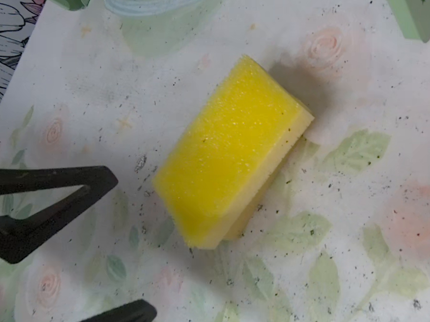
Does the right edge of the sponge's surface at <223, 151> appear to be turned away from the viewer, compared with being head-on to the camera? no
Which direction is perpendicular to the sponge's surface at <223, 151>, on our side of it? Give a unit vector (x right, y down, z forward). x=-0.72, y=-0.24, z=-0.66
